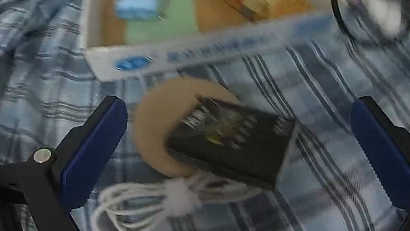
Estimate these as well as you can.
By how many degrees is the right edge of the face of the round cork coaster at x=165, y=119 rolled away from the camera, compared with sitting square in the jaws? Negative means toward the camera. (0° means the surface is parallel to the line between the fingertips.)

7

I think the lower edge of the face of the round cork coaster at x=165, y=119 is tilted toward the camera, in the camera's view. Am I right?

Yes

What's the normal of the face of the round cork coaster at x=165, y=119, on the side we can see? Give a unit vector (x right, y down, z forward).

x=0.04, y=-0.47, z=-0.88

